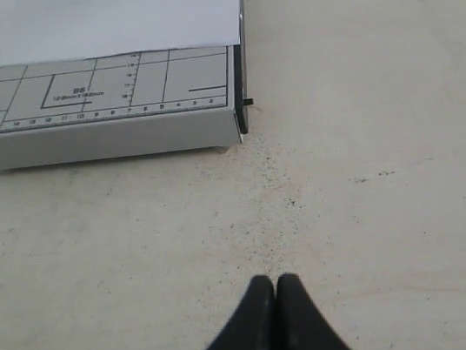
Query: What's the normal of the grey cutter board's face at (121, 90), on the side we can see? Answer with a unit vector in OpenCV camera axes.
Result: [-0.19, -0.60, -0.78]
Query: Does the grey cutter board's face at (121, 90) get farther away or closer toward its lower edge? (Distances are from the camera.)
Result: Closer
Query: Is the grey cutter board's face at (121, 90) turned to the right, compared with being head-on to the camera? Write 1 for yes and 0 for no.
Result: 0
